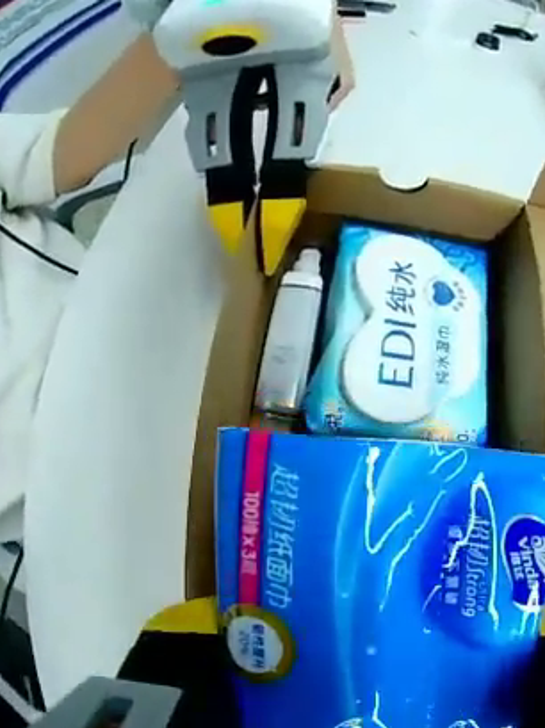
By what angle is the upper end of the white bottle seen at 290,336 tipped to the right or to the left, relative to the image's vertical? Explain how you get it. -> Ends: upper 310,246; lower 274,427
Result: To the right by 11°
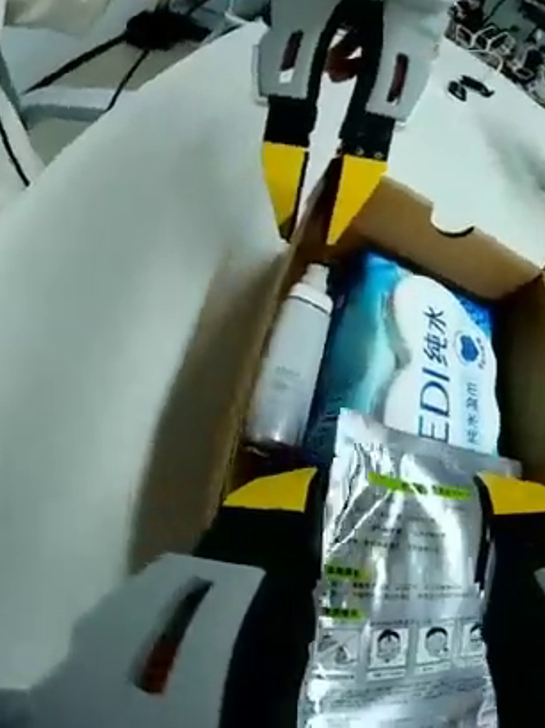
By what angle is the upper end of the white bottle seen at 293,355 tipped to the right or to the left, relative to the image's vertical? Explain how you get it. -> Ends: upper 319,264; lower 271,447
Result: To the right by 15°
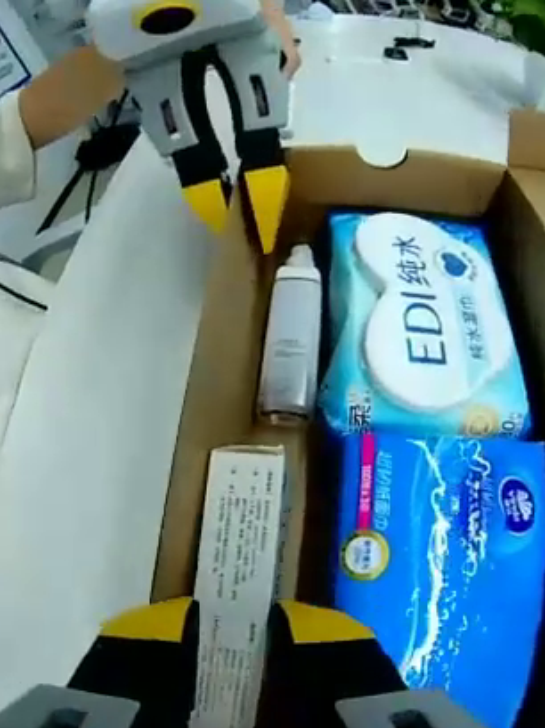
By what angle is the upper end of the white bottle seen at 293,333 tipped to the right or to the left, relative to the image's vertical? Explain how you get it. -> Ends: upper 301,244; lower 284,422
Result: To the right by 5°
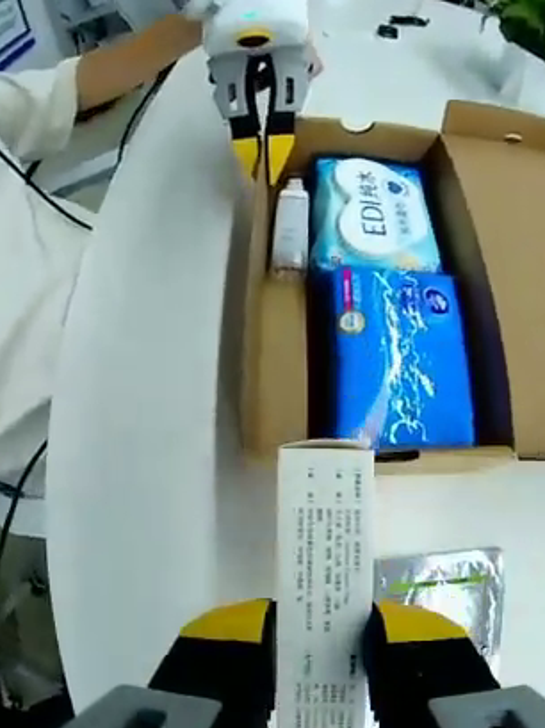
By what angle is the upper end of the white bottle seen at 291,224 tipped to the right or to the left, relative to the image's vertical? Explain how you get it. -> Ends: upper 294,178; lower 289,270
Result: To the right by 3°
